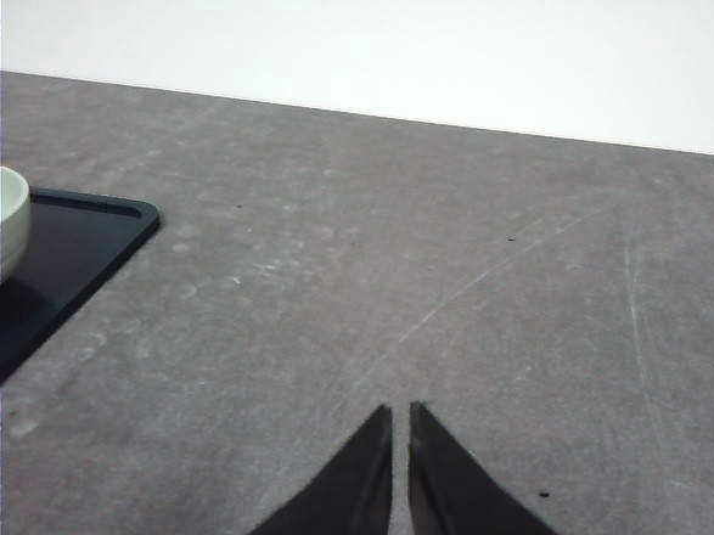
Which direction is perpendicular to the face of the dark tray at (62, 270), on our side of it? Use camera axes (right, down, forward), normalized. x=0.01, y=-0.85, z=-0.53
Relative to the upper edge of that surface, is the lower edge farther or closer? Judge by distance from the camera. Closer
